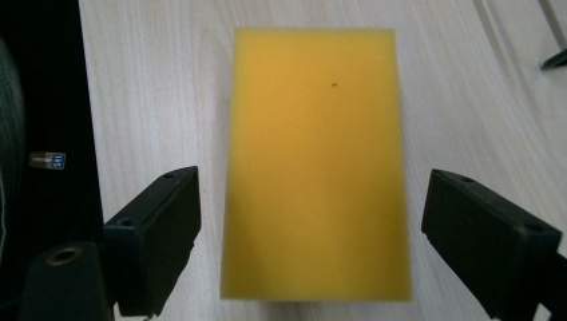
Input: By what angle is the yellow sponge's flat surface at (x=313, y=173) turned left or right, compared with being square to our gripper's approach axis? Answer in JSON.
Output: {"direction": "left", "degrees": 1}
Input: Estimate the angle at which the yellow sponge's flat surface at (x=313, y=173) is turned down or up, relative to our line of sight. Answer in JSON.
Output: {"direction": "up", "degrees": 8}
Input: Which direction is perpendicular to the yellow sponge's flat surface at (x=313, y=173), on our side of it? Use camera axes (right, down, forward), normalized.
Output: [-0.01, -0.18, -0.98]
